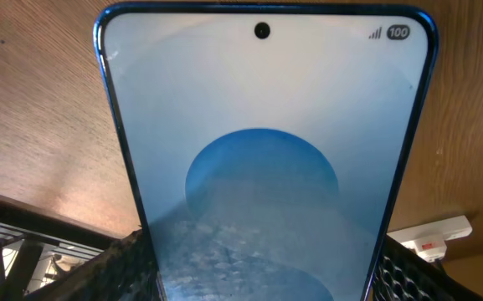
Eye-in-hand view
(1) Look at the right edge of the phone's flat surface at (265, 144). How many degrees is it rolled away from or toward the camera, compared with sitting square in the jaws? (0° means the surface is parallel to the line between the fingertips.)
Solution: toward by 2 degrees
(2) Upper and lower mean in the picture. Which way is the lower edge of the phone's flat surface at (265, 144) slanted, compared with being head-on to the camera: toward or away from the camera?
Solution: away
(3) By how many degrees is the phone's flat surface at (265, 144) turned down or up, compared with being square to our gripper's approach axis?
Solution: up by 1 degree
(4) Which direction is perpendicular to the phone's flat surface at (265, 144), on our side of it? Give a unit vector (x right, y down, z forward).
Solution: x=-0.13, y=0.42, z=-0.90
